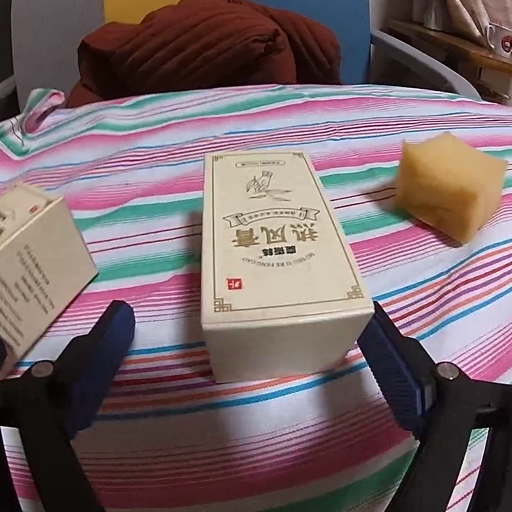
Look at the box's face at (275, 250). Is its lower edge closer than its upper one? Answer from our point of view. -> Yes
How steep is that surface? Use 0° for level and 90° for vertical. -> 1°
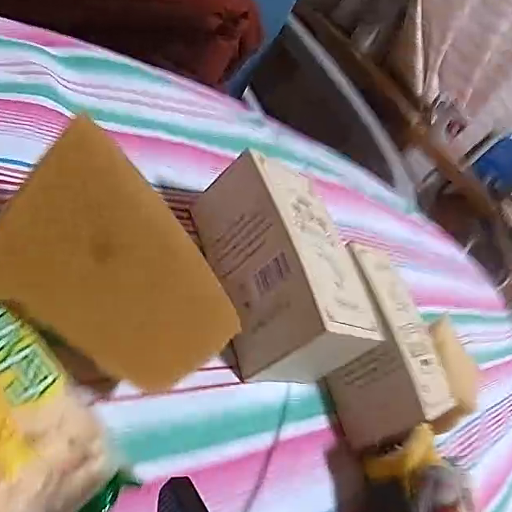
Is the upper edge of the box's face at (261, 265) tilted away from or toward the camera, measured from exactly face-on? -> Away
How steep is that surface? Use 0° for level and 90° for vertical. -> 86°
